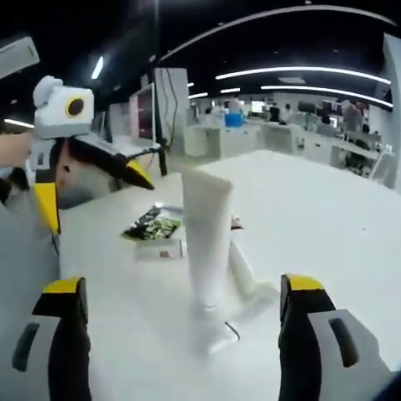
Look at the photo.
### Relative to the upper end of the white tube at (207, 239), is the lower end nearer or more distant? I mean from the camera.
More distant.

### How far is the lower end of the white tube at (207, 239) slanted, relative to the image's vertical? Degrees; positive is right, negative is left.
1

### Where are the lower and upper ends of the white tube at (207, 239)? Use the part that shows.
(207, 309) and (205, 169)

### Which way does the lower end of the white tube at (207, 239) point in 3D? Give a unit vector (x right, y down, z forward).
[0.05, 0.92, 0.40]

